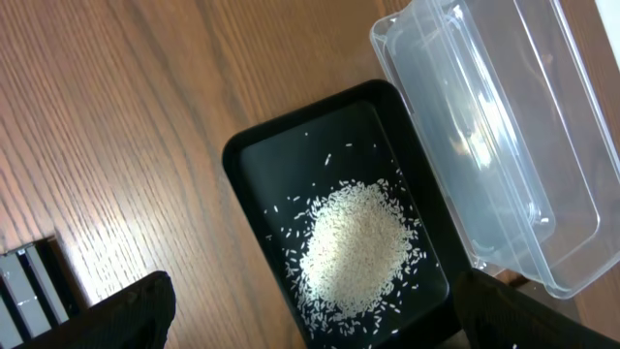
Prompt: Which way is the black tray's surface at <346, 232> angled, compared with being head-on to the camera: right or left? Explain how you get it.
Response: Normal (right, down, forward): (0.25, -0.04, -0.97)
Result: Right.

